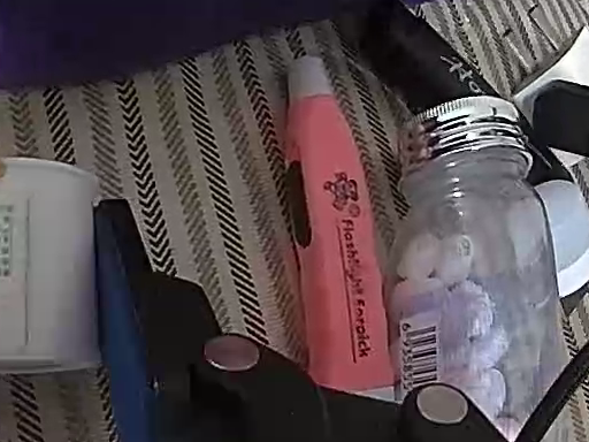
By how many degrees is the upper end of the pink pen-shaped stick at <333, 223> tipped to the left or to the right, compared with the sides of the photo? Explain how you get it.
Ends: upper <304, 45>; lower <349, 402>
Result: to the left by 7°

